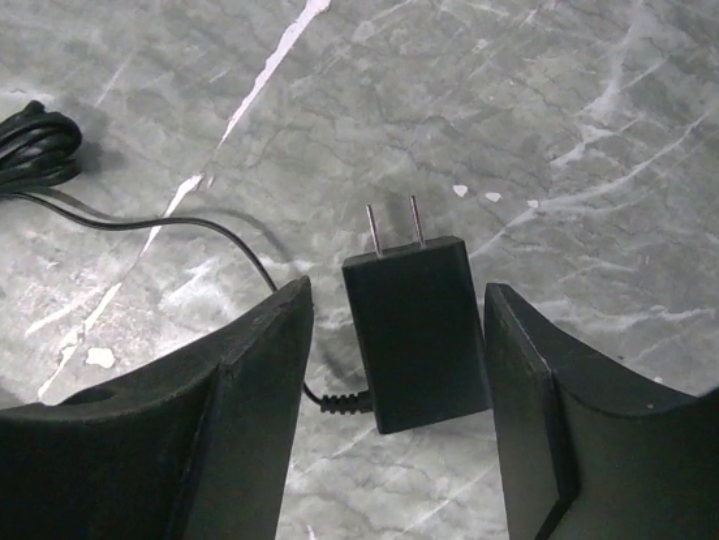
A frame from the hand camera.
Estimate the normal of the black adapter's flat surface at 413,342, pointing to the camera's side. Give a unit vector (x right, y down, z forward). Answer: [-0.07, 0.20, -0.98]
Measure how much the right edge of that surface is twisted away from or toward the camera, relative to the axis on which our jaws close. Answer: 3° away from the camera
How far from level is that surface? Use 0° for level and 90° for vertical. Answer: 5°
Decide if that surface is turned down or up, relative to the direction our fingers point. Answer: Up
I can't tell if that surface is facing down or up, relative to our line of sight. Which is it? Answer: Down
